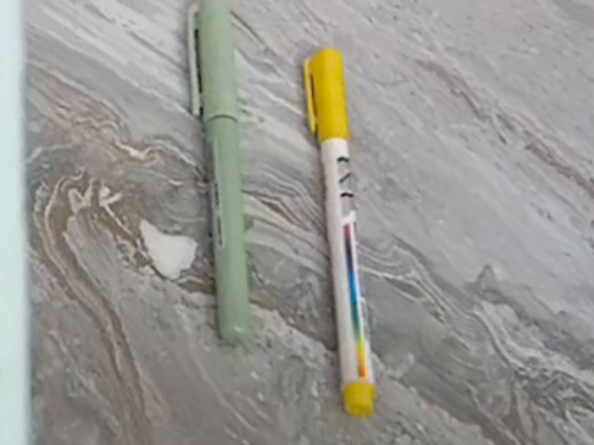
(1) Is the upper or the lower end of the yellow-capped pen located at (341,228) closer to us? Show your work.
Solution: Ends: upper (322,50); lower (360,416)
Axis, lower to upper (right, down, forward): [-0.05, -0.83, 0.55]
Result: The lower end.
